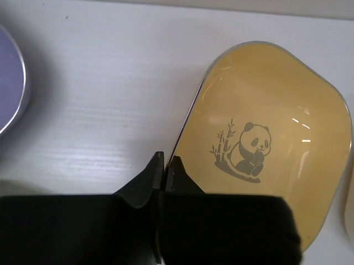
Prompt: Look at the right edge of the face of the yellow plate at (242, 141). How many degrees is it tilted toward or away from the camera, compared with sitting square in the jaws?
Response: 12° away from the camera

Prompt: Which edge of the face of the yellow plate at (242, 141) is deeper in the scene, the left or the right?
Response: the right edge

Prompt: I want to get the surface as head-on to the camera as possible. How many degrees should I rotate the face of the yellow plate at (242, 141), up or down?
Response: turn it 8° up

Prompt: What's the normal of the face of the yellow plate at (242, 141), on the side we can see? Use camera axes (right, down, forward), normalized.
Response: x=0.19, y=0.09, z=-0.98

